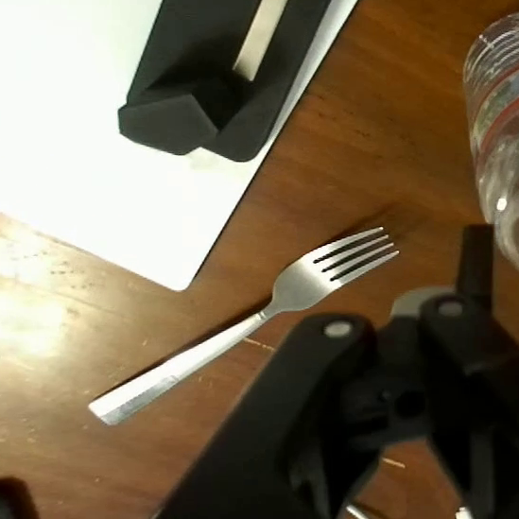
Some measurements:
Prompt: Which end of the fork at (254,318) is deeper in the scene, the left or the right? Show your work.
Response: Ends: right (385,232); left (97,421)
Axis, left to right (right, down, forward): x=0.73, y=-0.51, z=-0.46
Result: The left end.

